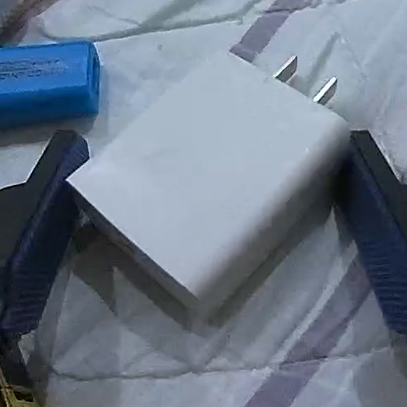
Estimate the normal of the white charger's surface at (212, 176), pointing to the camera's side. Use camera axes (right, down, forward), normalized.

[-0.08, -0.41, -0.91]

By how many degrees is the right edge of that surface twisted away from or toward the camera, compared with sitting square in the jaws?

Toward by 4 deg

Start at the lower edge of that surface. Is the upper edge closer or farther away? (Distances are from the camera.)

Farther away

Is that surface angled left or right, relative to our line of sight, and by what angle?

Left by 4 deg

